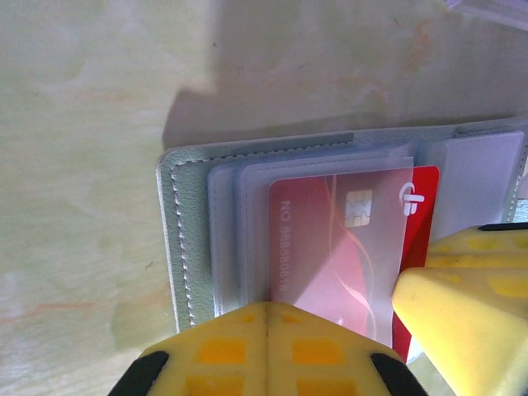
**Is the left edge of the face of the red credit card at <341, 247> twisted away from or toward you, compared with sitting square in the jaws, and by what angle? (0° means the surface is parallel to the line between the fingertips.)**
19 deg toward

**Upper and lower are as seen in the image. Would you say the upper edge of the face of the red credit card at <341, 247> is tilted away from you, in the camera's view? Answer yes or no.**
No

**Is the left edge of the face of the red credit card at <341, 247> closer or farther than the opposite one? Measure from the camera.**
Closer

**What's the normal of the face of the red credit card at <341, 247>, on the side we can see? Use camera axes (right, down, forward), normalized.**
(0.30, 0.32, -0.90)

